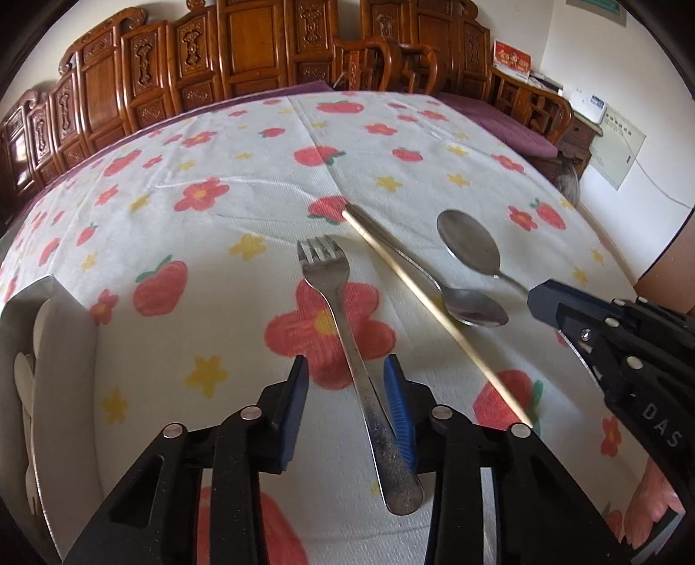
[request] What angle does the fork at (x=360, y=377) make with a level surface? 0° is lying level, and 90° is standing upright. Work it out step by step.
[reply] Ends: upper (x=315, y=235); lower (x=407, y=514)
Axis, lower to upper (right, down, forward): (-0.29, -0.81, 0.52)
Up: (0.05, -0.59, -0.81)
Result: 2°
